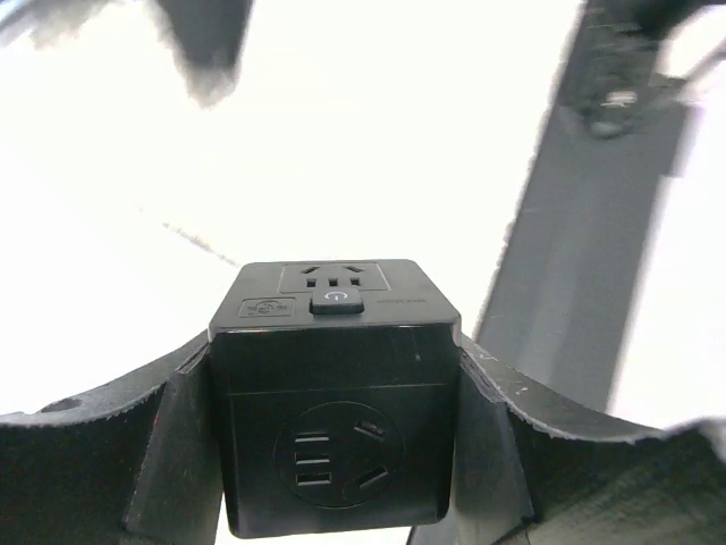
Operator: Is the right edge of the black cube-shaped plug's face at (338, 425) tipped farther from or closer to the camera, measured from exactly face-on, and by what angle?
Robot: 5° farther
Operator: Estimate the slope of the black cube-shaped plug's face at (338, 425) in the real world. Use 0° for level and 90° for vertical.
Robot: 17°
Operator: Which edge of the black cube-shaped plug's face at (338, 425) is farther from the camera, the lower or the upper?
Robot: lower
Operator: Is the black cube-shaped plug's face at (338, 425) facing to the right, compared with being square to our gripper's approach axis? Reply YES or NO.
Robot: YES
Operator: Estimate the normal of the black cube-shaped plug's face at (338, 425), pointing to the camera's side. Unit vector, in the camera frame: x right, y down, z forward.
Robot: x=0.12, y=0.20, z=-0.97
